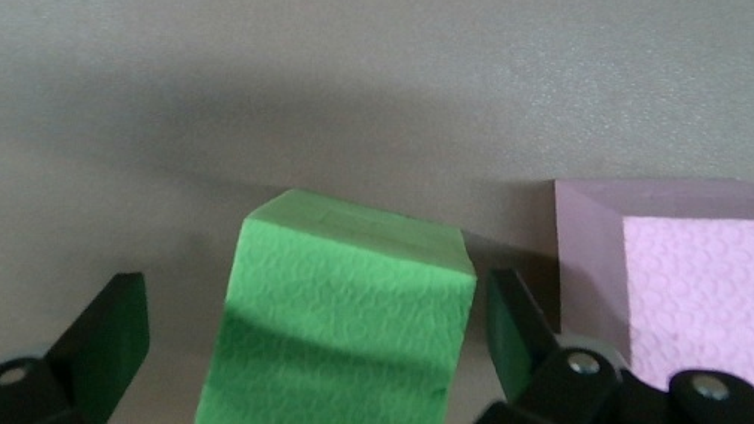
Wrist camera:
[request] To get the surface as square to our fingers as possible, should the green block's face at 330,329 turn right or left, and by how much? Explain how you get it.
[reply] Normal (right, down, forward): x=-0.04, y=0.12, z=-0.99
Fingers: x=-0.04, y=-0.35, z=0.94
Result: Turn it right by 5 deg.
